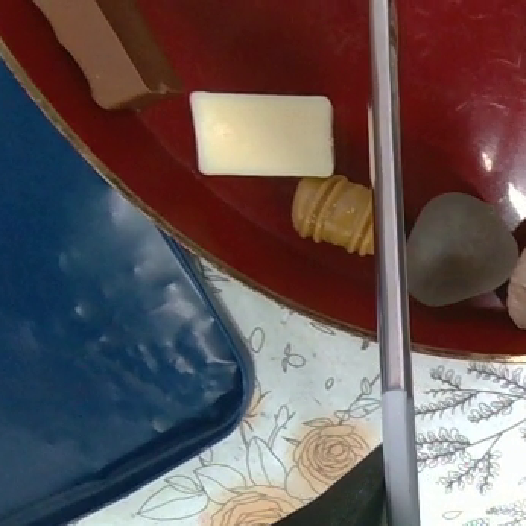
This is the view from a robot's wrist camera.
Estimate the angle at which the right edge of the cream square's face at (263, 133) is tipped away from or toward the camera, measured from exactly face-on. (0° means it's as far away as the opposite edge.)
toward the camera by 11°
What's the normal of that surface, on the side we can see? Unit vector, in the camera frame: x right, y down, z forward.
[-0.20, 0.19, -0.96]
